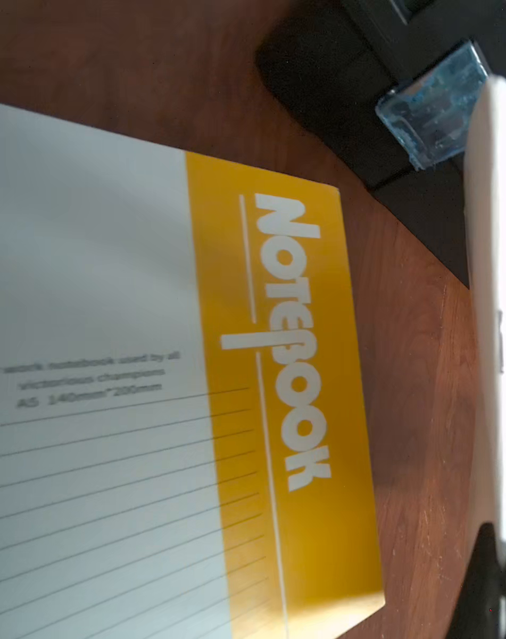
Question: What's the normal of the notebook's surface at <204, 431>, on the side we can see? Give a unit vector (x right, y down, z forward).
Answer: (0.16, -0.15, -0.98)

